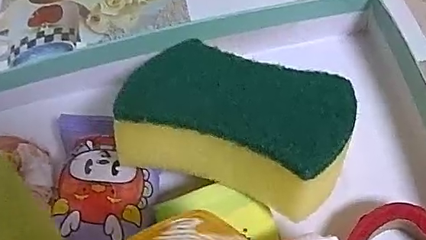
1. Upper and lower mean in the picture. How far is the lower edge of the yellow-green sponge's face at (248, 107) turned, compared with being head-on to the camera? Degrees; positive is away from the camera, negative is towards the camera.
-54
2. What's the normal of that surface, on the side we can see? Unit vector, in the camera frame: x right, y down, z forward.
[0.00, -0.79, -0.62]
